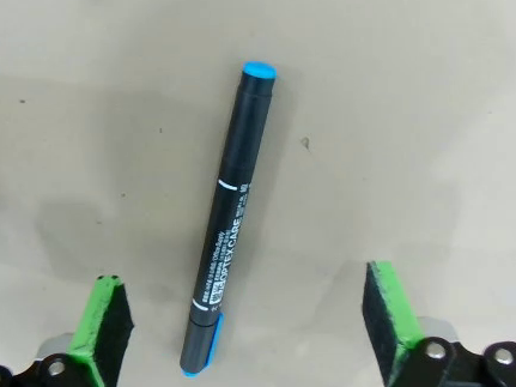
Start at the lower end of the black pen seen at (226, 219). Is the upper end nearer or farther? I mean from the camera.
nearer
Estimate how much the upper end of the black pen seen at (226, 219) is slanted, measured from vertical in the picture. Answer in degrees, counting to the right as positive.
12
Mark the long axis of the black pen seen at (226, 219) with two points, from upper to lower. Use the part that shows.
(261, 62) and (192, 376)
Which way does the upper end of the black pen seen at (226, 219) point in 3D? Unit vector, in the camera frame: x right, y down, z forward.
x=0.21, y=-0.84, z=-0.49
